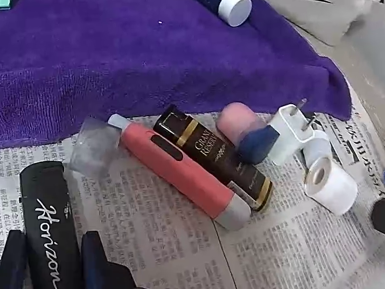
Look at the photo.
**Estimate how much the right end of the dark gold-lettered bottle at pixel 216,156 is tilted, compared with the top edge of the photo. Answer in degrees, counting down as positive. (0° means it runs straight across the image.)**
38

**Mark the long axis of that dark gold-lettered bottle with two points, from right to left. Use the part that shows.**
268,200 and 160,115

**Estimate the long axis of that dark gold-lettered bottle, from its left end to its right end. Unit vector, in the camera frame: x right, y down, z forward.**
[0.81, 0.58, 0.02]

